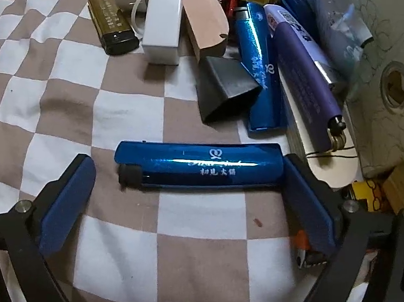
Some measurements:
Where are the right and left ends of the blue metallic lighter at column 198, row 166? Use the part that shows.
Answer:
column 283, row 164 and column 114, row 162
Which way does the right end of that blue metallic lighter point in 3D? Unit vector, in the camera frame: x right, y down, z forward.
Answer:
x=1.00, y=0.01, z=0.04
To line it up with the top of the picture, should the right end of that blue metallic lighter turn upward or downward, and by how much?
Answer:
Turn it 1° upward
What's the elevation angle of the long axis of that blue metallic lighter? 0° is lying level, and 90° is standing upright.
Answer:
1°
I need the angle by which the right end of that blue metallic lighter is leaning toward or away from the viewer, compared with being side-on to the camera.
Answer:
2° away from the viewer
